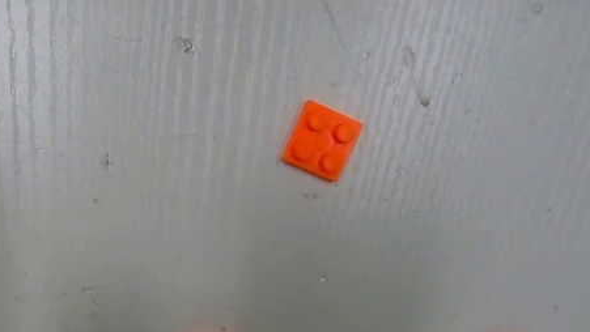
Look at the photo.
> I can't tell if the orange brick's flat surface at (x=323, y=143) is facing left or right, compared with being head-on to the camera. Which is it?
Right.
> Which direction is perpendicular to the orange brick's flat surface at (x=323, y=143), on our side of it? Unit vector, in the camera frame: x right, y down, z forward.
(0.26, 0.01, -0.97)
